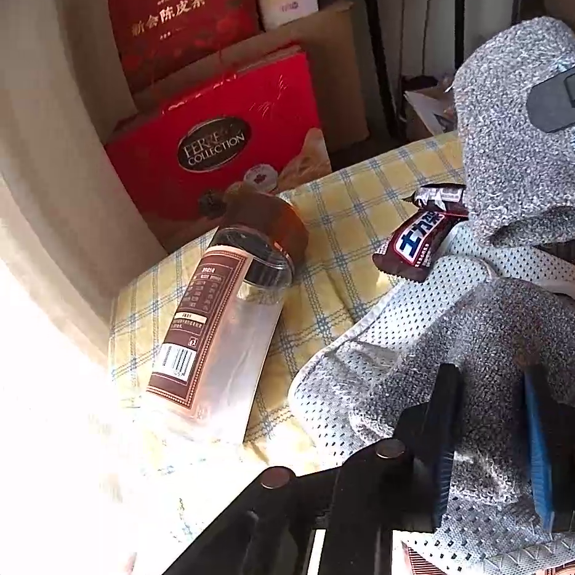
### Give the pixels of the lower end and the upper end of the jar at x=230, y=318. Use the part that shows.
x=195, y=441 and x=282, y=200

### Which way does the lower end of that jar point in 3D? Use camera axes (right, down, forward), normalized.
x=-0.31, y=0.83, z=-0.46

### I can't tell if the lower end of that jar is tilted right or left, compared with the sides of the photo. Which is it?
left

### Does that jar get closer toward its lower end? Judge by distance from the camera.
yes

